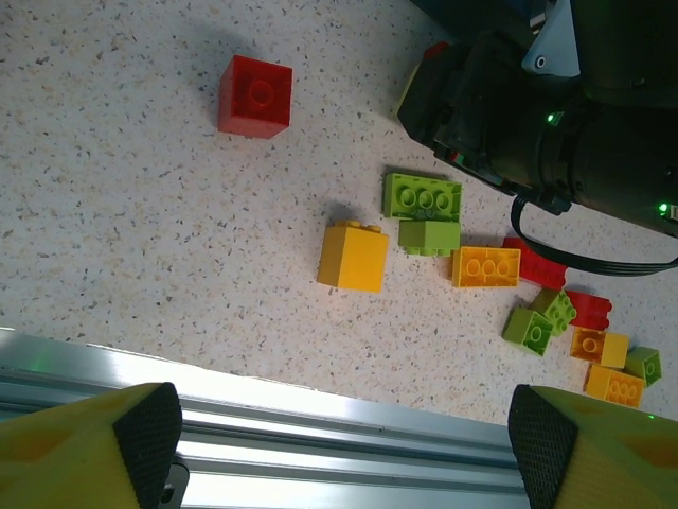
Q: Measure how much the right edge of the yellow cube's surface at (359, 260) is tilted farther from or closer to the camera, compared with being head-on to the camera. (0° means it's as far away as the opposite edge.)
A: 27 deg farther
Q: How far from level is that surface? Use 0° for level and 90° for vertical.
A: 2 deg
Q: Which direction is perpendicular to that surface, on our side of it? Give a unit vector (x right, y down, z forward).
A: x=0.42, y=0.05, z=-0.91
